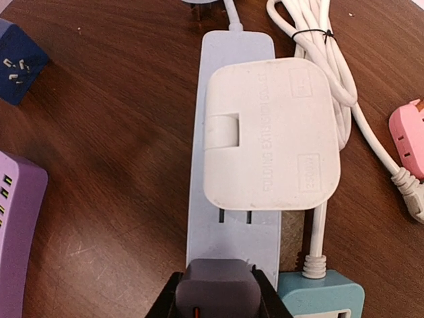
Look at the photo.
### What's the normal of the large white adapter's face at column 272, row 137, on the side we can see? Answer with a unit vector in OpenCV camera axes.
(-0.36, -0.19, -0.91)

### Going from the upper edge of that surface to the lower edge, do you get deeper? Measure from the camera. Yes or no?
no

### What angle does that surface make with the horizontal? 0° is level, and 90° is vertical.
17°

